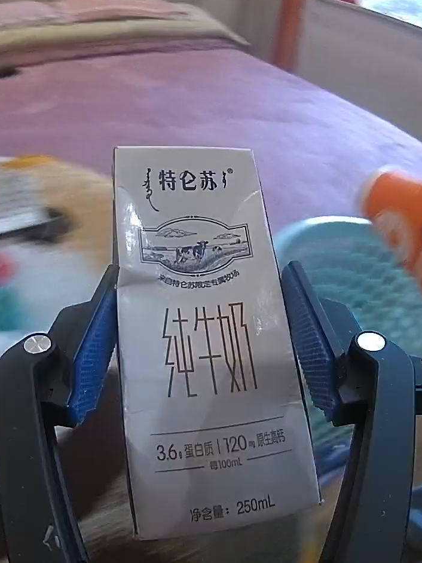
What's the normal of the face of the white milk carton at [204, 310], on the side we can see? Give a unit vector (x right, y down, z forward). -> x=0.12, y=-0.32, z=-0.94
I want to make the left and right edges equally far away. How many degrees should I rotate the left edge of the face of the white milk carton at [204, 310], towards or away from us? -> Turn it 6 degrees away from us
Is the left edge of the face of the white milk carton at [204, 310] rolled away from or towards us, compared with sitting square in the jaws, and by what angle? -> 5 degrees towards
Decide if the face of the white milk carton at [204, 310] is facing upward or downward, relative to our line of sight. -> Up
